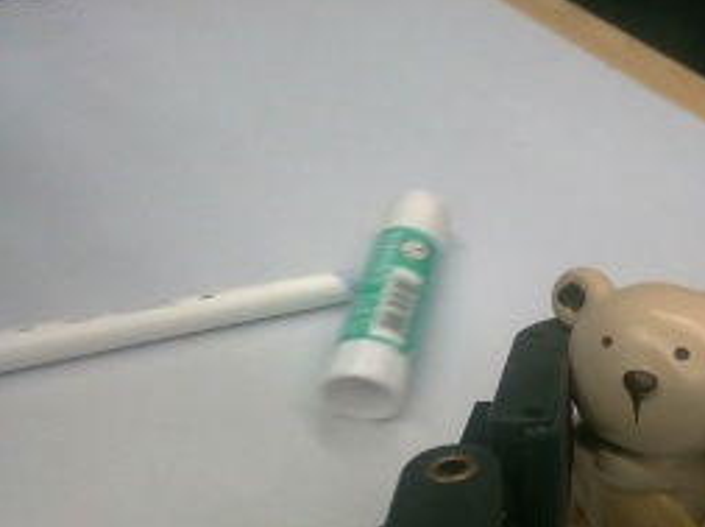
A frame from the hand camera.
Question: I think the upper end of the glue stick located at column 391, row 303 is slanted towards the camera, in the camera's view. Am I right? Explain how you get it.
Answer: Ends: upper column 426, row 192; lower column 356, row 417
Axis, lower to upper (right, down, forward): x=0.26, y=-0.68, z=0.69
Result: no

